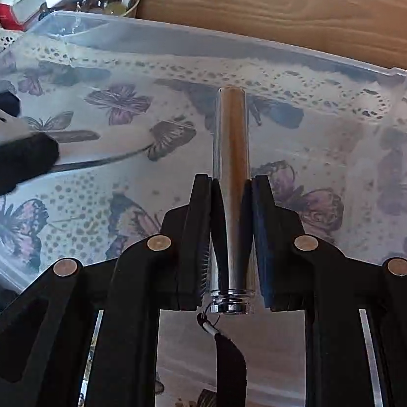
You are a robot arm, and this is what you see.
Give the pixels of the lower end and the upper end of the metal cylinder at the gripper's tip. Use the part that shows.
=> <230, 313> and <231, 86>
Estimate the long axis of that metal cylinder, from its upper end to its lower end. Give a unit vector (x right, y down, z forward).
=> (-0.05, 0.92, -0.38)
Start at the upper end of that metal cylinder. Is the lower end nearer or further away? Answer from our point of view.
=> nearer
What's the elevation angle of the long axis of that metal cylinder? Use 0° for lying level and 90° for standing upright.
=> 5°
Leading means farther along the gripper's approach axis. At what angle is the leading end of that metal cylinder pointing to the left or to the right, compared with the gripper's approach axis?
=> 0°
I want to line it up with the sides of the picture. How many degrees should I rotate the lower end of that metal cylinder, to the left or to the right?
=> 0°
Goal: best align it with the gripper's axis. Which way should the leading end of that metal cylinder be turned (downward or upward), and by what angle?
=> turn it 36° downward
